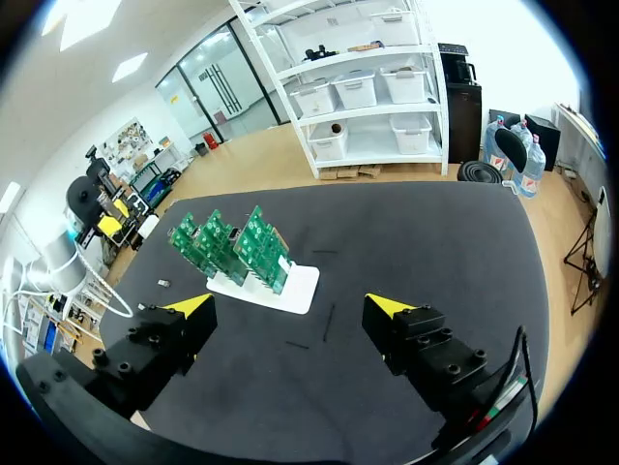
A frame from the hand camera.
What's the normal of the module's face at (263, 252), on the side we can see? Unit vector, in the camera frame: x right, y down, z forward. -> x=0.92, y=0.05, z=-0.40
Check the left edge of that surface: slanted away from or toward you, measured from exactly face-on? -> toward
